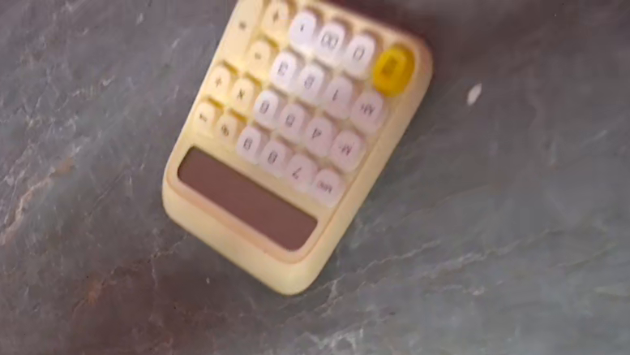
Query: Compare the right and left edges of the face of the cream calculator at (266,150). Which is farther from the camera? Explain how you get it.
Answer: Normal (right, down, forward): x=-0.36, y=-0.24, z=-0.90
Result: left
